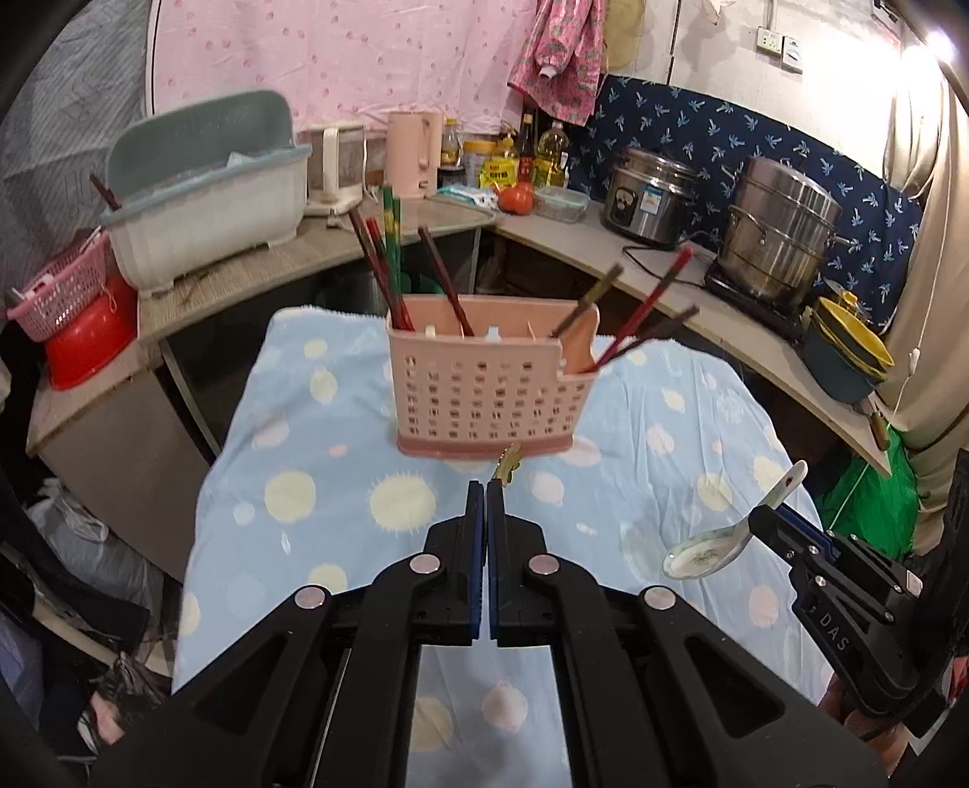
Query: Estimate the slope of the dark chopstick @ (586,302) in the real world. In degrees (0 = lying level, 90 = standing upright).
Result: 63°
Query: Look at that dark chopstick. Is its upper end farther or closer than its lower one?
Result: Closer
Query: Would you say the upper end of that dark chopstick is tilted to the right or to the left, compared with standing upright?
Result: Right
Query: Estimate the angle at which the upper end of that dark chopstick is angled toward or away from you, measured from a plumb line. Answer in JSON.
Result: {"direction": "away", "degrees": 9}
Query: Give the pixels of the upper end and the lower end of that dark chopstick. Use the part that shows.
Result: (621,266) and (551,339)
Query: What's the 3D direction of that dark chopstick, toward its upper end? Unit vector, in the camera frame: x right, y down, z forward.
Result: [0.54, -0.57, -0.61]
